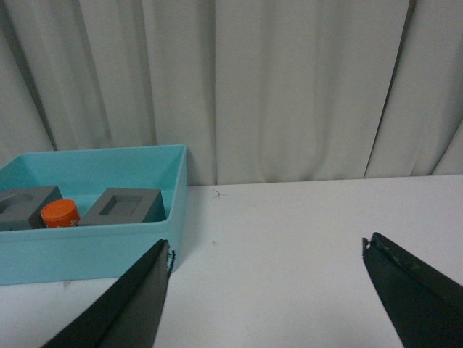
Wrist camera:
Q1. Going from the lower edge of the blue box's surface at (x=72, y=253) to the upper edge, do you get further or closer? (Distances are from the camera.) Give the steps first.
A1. Normal (right, down, forward): x=0.08, y=0.57, z=-0.82
Result: Closer

